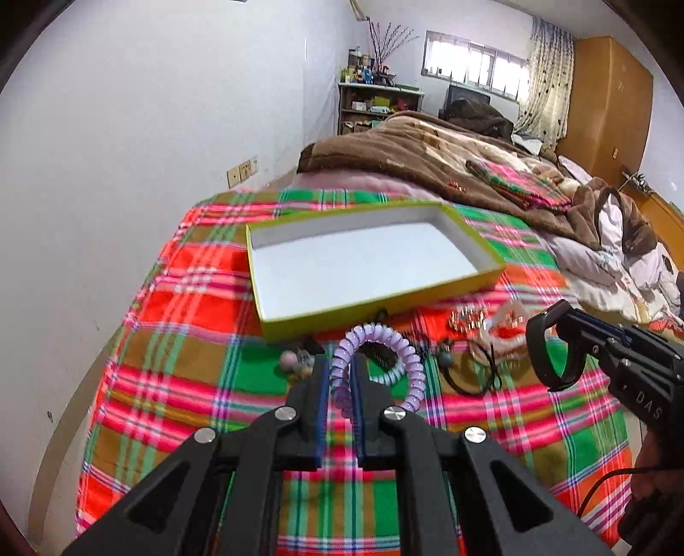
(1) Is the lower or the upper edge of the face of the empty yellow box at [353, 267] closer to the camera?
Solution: lower
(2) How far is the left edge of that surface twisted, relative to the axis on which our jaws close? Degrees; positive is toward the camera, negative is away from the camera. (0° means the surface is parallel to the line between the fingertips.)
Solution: 1
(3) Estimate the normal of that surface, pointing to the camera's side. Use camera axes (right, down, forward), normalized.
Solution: x=0.05, y=-0.73, z=-0.68
